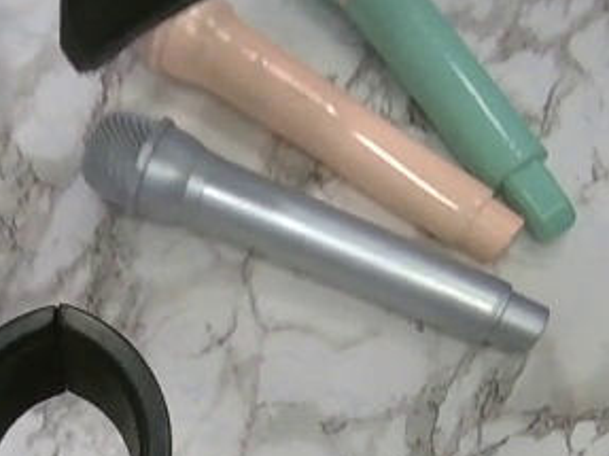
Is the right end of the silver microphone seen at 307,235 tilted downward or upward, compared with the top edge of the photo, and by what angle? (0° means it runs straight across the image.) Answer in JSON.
{"direction": "down", "degrees": 23}
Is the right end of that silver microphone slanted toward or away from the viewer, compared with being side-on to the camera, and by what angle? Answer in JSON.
{"direction": "away", "degrees": 2}
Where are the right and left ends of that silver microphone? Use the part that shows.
540,335 and 87,142
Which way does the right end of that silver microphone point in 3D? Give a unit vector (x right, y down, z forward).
[0.91, 0.41, 0.03]
